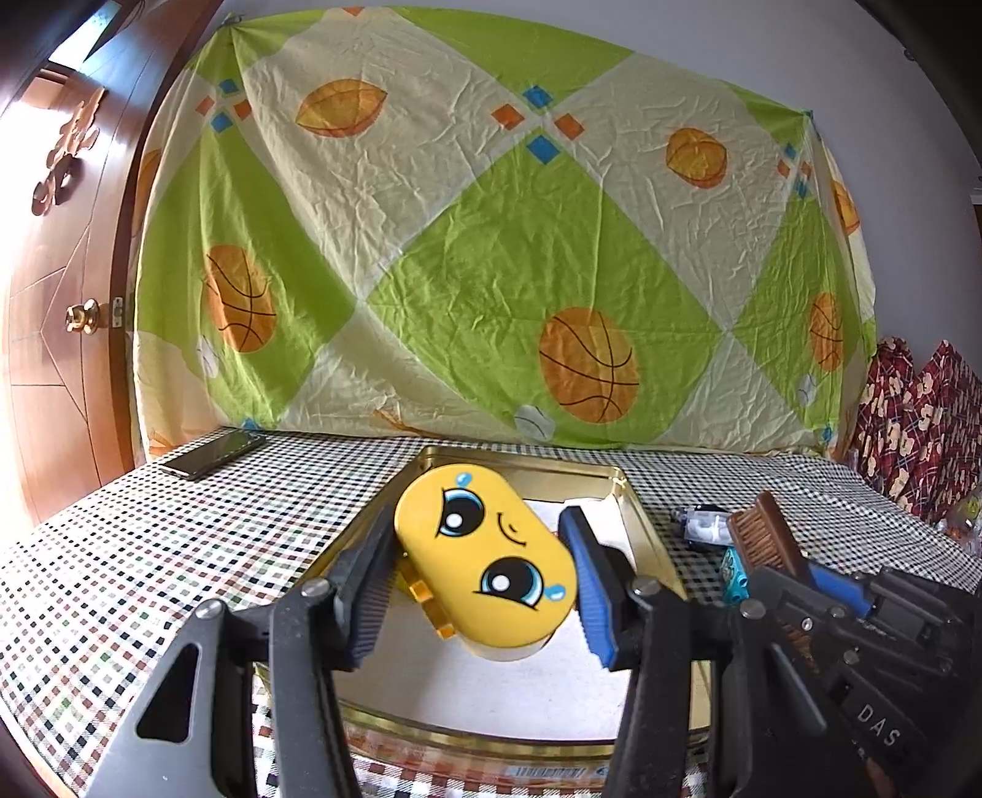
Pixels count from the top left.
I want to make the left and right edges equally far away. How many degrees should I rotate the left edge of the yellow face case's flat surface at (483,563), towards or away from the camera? Turn it 3 deg towards the camera.
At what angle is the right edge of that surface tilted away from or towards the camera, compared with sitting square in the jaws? 4 deg towards the camera.
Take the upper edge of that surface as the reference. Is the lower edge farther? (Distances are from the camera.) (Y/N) N
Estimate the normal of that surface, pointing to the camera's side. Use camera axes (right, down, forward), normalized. x=-0.03, y=-0.71, z=-0.71
